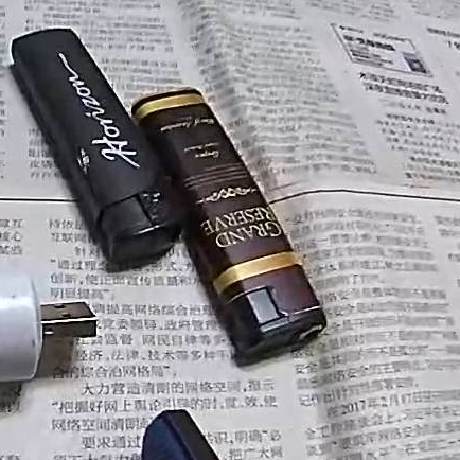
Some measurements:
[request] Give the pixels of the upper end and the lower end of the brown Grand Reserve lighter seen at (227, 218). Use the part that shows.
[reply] (164, 87) and (280, 353)
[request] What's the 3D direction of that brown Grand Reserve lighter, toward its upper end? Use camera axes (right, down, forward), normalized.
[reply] (-0.36, -0.81, 0.45)
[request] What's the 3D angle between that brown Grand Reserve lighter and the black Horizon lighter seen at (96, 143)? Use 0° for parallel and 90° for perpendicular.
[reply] 5 degrees
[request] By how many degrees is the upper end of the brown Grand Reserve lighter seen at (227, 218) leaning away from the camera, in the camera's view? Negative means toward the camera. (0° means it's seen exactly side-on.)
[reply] 29
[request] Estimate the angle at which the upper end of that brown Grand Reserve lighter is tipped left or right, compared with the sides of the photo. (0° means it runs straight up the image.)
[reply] 23 degrees left
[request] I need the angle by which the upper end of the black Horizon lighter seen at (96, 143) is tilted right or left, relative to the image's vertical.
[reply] 27 degrees left
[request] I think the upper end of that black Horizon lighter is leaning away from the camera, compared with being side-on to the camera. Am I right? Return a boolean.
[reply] true
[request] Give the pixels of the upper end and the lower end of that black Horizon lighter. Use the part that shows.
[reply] (35, 28) and (152, 259)
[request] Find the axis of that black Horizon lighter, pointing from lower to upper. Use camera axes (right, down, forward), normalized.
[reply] (-0.44, -0.79, 0.42)
